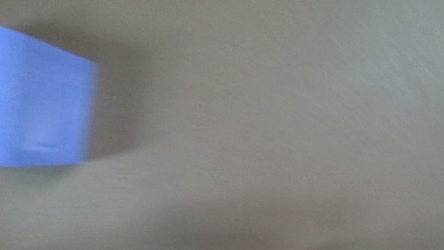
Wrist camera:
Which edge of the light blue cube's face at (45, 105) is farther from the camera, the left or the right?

right

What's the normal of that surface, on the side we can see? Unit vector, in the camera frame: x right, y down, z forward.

[0.95, 0.21, -0.23]

